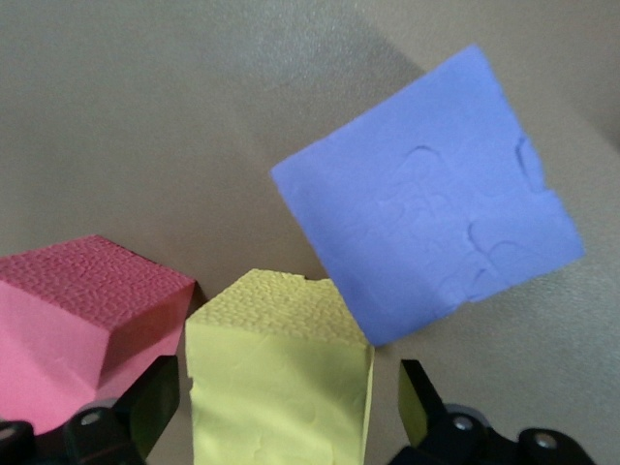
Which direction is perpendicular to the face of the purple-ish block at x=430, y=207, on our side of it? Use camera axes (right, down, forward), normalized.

x=-0.23, y=0.18, z=-0.96

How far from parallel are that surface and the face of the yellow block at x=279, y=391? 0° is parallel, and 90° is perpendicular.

1°

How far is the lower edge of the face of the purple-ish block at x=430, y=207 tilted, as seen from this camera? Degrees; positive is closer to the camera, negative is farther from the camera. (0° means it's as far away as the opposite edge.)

-7

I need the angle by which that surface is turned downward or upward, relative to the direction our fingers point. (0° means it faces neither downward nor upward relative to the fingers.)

Downward by 6°

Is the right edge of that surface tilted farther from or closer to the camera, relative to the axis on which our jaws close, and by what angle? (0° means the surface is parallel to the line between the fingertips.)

Closer to the camera by 13°

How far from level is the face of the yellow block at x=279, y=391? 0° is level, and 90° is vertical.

2°

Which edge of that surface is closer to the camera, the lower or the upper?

The upper edge

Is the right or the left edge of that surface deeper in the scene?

The left edge

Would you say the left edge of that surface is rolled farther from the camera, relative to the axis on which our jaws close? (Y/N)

Y

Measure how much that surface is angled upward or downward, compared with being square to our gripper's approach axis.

Downward by 6°

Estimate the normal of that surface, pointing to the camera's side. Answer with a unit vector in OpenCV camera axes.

x=-0.21, y=0.17, z=-0.96

